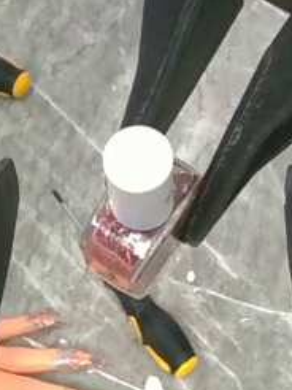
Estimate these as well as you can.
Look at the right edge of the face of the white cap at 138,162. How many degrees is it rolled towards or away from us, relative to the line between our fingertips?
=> 1° away from us
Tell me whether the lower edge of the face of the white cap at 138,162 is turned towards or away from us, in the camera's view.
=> Towards us
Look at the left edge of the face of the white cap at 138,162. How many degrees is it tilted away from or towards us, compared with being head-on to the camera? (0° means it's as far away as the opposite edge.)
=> 2° away from us
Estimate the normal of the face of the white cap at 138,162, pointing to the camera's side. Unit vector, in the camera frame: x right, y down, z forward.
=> [-0.02, -0.25, -0.97]
